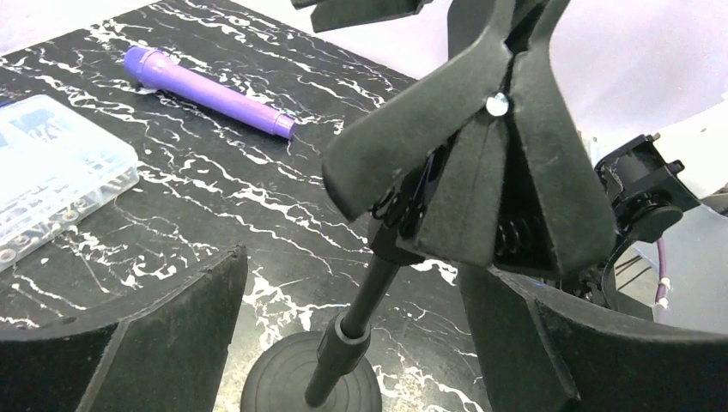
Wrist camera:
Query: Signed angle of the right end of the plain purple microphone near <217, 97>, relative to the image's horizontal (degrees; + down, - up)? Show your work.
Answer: Ends: right <293, 132>; left <125, 56>
Result: 24
